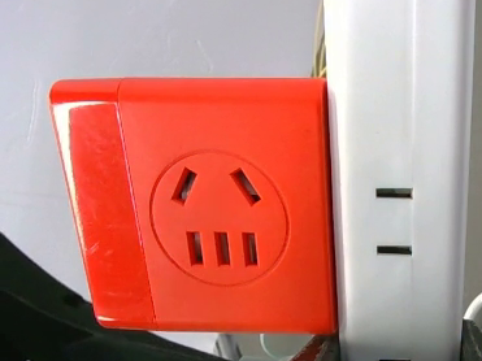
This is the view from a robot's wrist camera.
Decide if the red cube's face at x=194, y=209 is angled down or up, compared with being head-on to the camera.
Down.

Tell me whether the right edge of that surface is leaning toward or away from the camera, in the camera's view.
Toward.

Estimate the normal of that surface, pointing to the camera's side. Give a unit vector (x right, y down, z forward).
x=-0.31, y=0.22, z=-0.93

